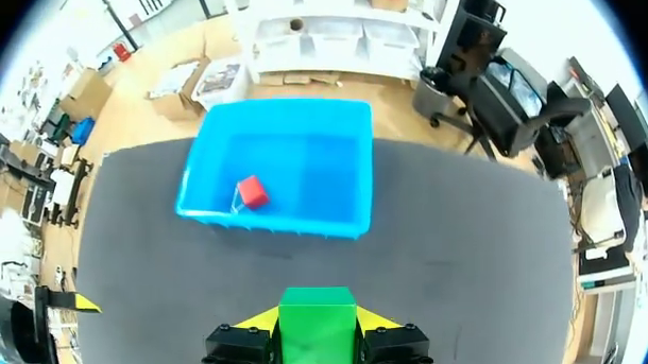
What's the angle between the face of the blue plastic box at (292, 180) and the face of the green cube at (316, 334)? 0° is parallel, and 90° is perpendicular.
14°
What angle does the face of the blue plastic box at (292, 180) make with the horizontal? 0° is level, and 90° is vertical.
2°
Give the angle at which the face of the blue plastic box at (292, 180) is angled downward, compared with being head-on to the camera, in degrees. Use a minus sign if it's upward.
-23
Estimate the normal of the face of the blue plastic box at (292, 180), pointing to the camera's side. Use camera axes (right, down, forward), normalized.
x=-0.05, y=-0.39, z=-0.92
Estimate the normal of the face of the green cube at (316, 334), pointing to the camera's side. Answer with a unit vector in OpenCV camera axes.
x=0.02, y=-0.17, z=-0.99
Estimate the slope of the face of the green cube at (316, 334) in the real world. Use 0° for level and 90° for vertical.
15°
